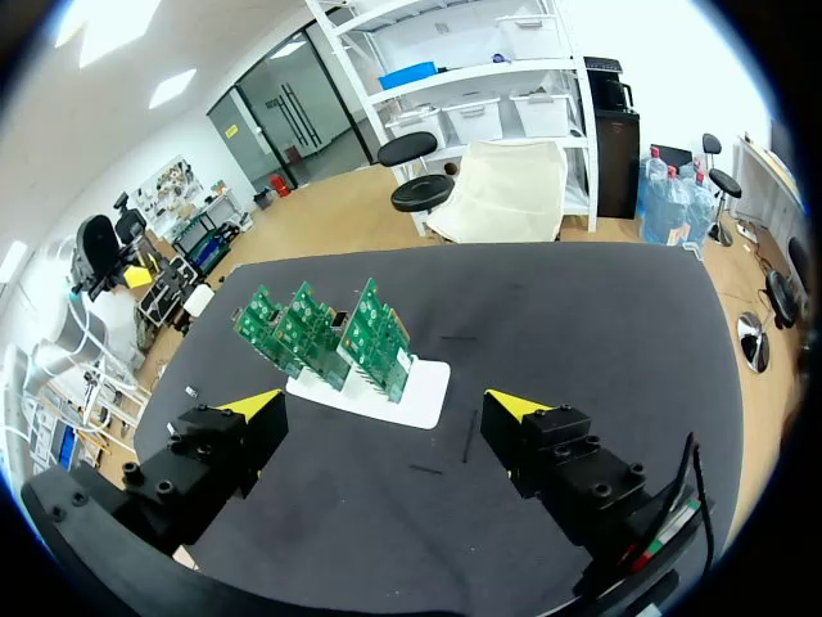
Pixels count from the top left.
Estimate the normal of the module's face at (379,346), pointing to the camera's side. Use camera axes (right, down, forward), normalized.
(0.90, 0.05, -0.43)
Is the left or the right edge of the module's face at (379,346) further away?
The right edge
